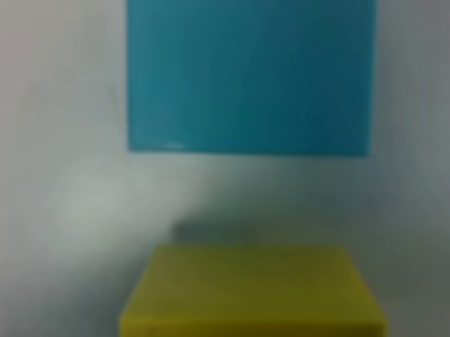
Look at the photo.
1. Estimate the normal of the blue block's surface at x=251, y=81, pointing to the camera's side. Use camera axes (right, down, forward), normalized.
[-0.02, -0.02, -1.00]
